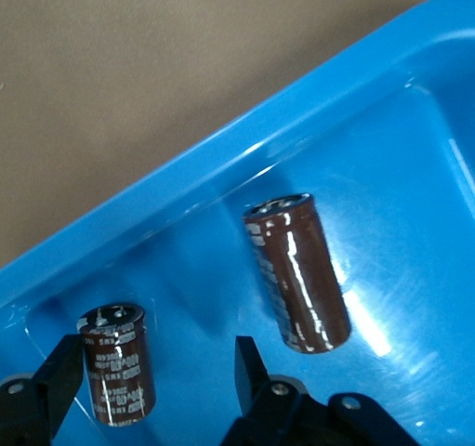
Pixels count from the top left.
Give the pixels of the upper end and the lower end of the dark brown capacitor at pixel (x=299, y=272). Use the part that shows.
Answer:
(x=278, y=198) and (x=321, y=352)
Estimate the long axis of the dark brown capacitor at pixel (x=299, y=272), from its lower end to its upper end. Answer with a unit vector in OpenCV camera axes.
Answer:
[-0.29, -0.93, -0.23]
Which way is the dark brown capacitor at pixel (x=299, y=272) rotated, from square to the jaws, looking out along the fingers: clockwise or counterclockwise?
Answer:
counterclockwise
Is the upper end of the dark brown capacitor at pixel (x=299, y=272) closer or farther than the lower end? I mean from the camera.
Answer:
closer
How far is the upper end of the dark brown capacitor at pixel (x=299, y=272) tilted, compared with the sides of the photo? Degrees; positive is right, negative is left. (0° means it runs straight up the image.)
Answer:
-16
